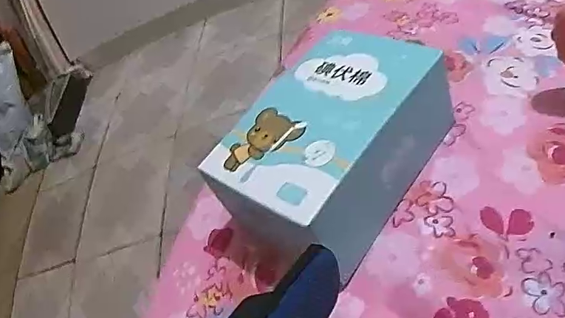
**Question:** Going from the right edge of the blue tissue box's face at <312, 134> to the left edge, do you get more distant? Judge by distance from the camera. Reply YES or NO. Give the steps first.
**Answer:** Normal (right, down, forward): (-0.36, -0.65, -0.67)
Result: YES

